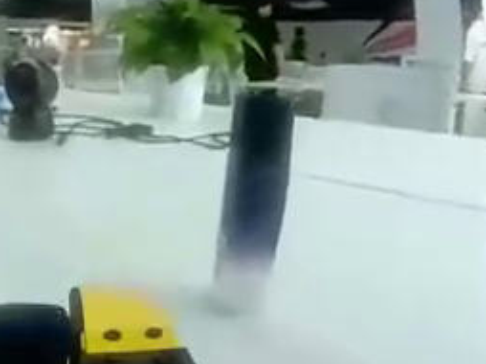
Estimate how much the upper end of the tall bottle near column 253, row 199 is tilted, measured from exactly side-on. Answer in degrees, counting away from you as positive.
-18
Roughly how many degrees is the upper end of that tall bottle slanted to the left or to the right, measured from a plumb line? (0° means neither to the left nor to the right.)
1° to the right.
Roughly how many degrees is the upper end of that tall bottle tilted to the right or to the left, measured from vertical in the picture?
9° to the right.
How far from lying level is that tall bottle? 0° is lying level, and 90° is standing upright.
88°.
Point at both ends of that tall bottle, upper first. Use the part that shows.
column 266, row 86 and column 229, row 310
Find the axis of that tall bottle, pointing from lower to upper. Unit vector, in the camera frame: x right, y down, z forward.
x=0.12, y=-0.96, z=-0.26
